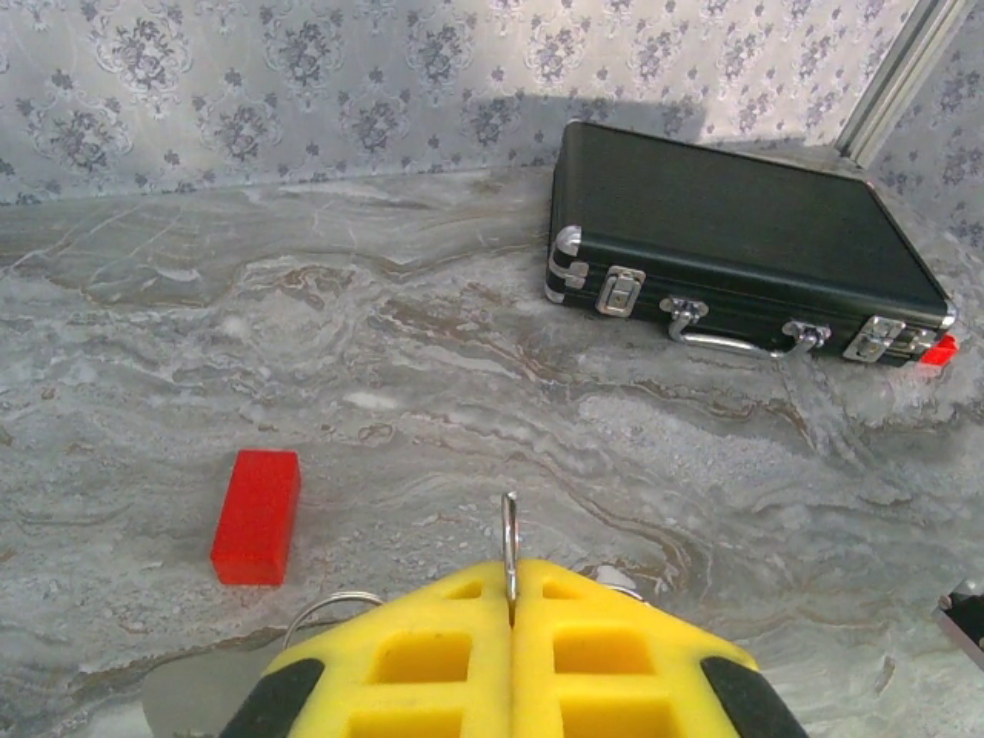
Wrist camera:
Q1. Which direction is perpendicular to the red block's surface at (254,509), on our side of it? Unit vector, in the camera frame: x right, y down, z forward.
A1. (0.18, -0.67, -0.72)

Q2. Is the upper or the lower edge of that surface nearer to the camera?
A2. the lower edge

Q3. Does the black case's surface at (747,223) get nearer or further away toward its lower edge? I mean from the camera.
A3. nearer

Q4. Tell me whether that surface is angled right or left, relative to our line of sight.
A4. right

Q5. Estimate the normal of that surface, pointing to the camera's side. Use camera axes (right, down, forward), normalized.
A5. (0.15, -0.67, -0.73)

